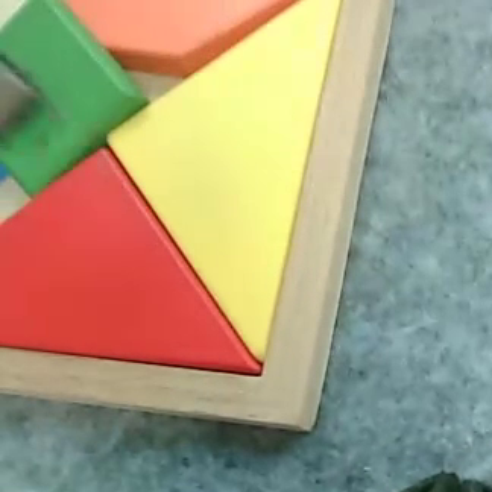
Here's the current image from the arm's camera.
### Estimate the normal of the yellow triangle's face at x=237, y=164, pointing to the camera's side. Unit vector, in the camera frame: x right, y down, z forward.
(-0.40, -0.37, -0.84)

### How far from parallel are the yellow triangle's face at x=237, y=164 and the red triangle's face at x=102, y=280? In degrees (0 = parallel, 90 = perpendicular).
2°.

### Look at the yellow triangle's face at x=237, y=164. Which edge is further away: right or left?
Left.

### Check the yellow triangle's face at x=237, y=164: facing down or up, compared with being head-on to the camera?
Up.

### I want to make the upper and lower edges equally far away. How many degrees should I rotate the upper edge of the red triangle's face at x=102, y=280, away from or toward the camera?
Turn it toward the camera by 21°.

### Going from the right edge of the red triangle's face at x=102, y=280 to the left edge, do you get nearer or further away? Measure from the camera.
Further away.

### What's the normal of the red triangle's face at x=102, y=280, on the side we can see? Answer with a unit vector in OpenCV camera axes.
(-0.43, -0.35, -0.84)

